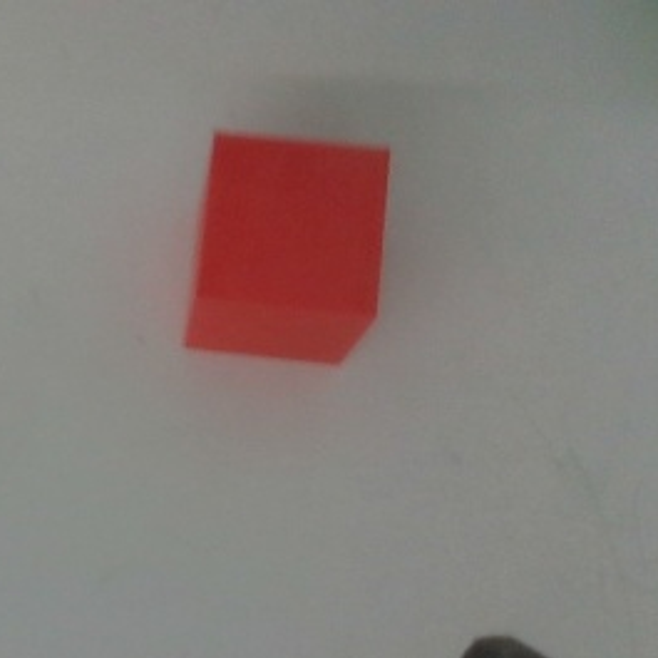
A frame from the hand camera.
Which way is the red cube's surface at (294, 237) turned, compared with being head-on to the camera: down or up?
Up.
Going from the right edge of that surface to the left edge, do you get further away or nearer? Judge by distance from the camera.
Nearer.
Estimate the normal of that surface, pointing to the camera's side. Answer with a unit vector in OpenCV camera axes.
x=0.19, y=-0.27, z=-0.94
